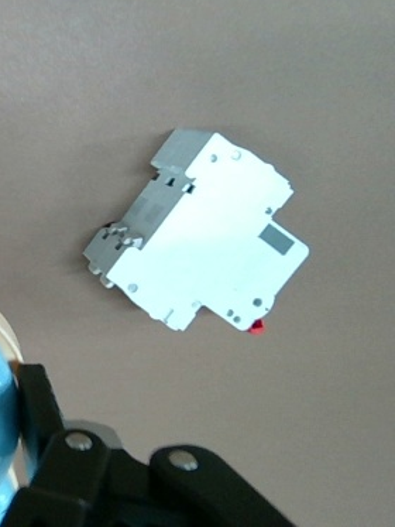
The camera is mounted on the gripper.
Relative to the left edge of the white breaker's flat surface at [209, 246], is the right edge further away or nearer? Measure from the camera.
Further away.
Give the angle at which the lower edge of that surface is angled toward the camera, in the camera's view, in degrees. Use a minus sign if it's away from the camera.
-17
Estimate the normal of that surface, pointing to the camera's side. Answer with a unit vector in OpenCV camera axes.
x=0.44, y=0.29, z=-0.85
